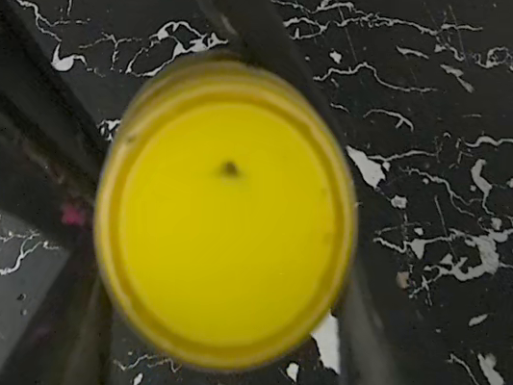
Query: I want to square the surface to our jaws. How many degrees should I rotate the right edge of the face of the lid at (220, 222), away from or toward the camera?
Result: turn it toward the camera by 4°
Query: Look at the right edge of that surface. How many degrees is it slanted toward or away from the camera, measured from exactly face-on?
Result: away by 4°
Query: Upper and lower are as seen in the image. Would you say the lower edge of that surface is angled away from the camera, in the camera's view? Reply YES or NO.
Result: YES
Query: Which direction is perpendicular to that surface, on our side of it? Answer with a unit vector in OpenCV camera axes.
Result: [0.12, 0.21, -0.97]
